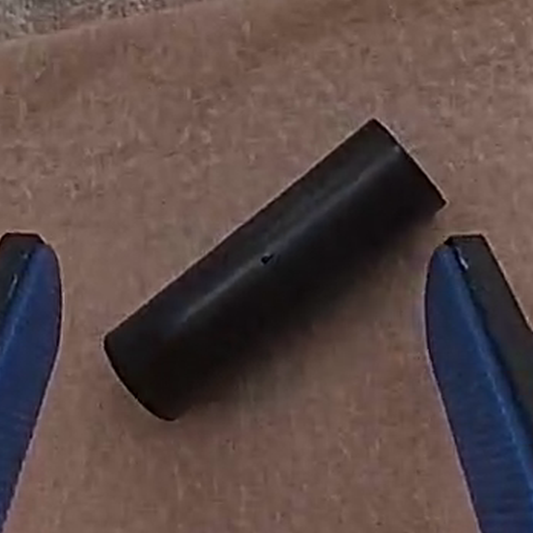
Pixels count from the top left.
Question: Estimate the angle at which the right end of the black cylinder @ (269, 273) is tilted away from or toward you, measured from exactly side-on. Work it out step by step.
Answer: Ends: right (406, 150); left (128, 391)
Axis, left to right (right, down, forward): [0.75, -0.66, -0.11]
Result: toward by 7°

